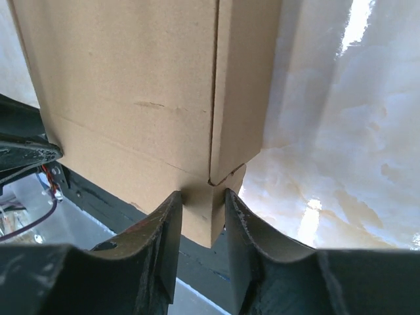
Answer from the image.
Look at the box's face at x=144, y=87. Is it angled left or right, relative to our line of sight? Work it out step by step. Normal (right, down, forward): (-0.58, 0.39, -0.71)
Result: Left.
